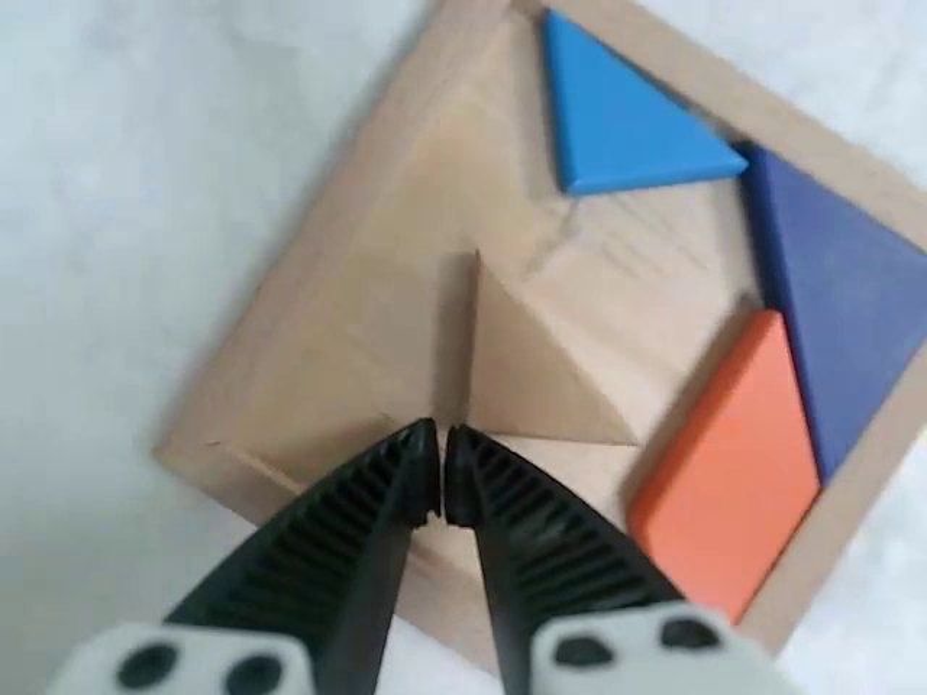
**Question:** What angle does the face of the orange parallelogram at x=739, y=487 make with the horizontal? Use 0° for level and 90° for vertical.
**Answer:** 2 deg.

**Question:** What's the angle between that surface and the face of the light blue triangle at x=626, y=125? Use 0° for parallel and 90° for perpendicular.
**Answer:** 5 deg.

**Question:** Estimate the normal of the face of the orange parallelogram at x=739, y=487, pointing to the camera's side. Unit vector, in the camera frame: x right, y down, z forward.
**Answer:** [-0.04, 0.02, -1.00]

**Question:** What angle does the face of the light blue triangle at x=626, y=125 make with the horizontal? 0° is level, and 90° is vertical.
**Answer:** 5 deg.

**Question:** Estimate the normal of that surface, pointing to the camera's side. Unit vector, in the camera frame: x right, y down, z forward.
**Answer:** [0.04, 0.00, -1.00]

